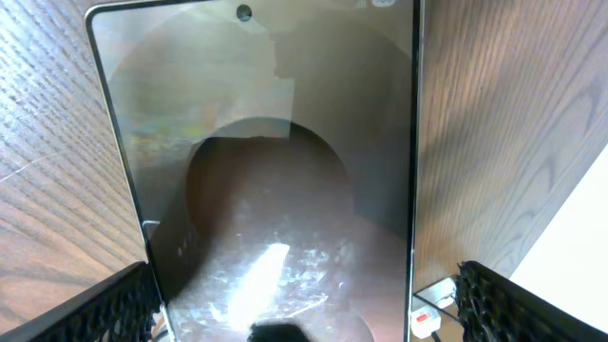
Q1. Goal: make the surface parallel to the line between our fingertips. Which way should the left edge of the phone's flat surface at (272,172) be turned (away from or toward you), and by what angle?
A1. turn it toward me by 4 degrees

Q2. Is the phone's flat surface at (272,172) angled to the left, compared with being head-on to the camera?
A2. yes

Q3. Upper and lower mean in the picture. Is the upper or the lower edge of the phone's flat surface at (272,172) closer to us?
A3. upper

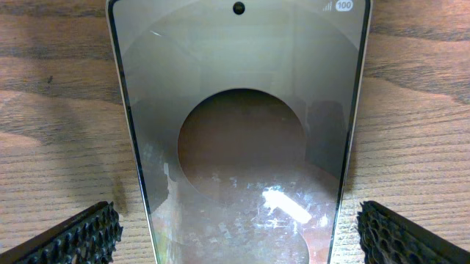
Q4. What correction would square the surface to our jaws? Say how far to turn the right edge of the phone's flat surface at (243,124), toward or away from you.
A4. turn it toward me by 2 degrees

